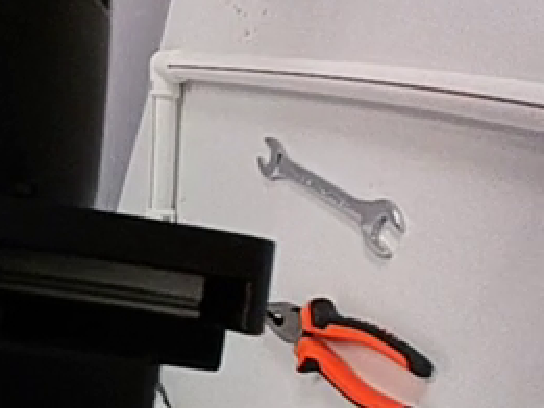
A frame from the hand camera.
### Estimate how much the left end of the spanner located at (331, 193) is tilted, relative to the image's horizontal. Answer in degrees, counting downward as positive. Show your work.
Ends: left (259, 153); right (401, 236)
Result: -30

